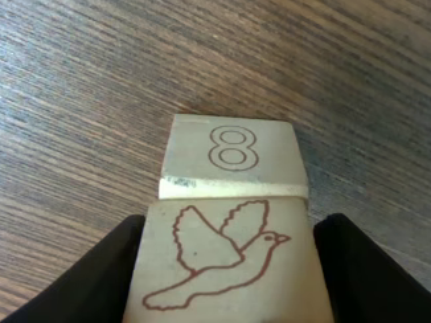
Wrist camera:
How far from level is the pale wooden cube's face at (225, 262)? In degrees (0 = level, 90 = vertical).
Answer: 85°
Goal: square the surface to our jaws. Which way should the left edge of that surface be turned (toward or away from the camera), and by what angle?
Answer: 0°
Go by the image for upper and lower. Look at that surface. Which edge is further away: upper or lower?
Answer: the upper edge
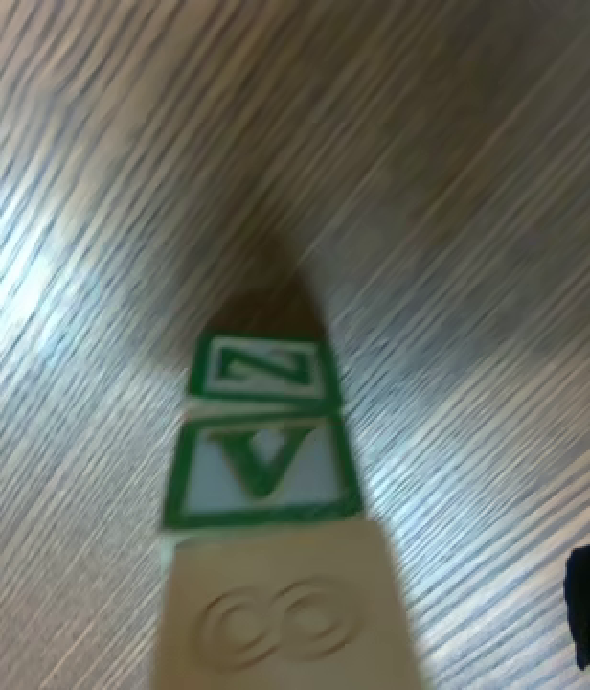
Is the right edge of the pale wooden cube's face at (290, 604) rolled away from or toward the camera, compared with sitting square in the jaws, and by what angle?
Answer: 10° toward the camera
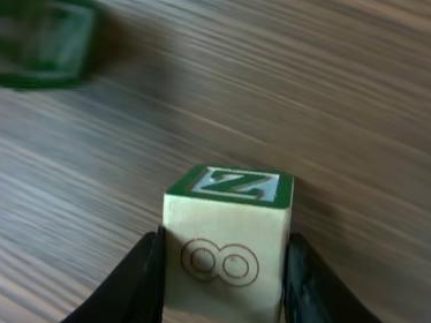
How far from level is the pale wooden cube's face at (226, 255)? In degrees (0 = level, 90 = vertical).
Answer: 3°
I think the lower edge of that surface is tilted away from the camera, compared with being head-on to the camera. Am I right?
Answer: yes
